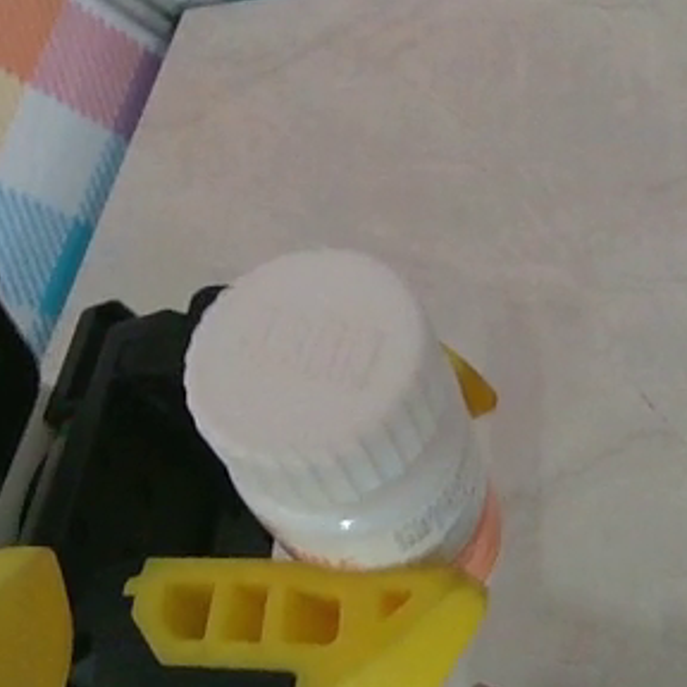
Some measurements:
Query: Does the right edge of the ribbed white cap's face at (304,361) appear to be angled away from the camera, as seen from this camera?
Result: nope
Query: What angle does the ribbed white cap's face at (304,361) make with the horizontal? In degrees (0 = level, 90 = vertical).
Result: 28 degrees
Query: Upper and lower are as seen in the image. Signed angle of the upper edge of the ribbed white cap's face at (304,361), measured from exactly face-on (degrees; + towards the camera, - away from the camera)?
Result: -29
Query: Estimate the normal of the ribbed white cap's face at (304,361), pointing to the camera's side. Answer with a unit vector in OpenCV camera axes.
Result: x=-0.23, y=-0.49, z=-0.84
